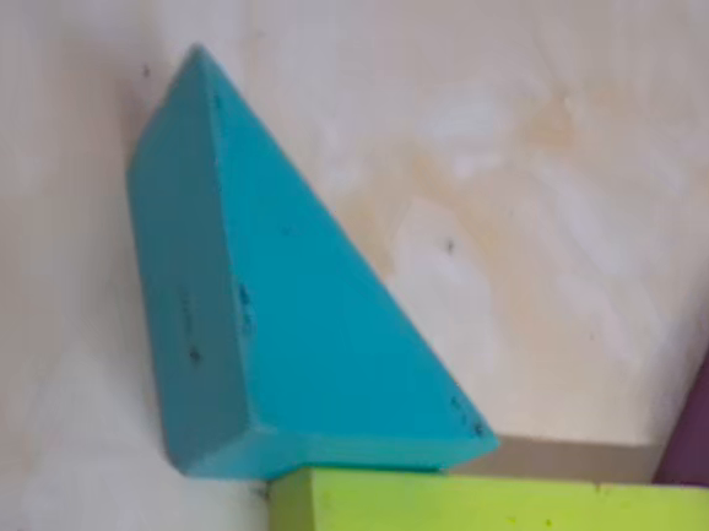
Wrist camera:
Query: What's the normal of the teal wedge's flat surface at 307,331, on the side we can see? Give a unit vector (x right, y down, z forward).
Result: [0.51, -0.35, -0.78]
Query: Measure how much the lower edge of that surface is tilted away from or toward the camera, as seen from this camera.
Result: 21° toward
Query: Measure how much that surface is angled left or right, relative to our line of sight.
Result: 29° right
